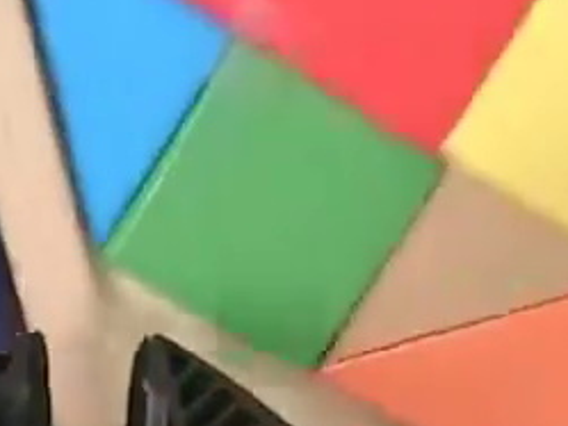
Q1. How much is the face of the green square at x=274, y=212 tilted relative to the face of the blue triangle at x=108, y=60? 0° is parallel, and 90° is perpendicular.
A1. 1°

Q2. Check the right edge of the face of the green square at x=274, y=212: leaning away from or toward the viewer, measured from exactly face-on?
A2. Away

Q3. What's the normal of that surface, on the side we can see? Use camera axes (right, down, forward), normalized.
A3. x=0.27, y=0.21, z=-0.94

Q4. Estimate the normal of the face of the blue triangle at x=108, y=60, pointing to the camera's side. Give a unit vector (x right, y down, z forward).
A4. x=0.25, y=0.22, z=-0.94

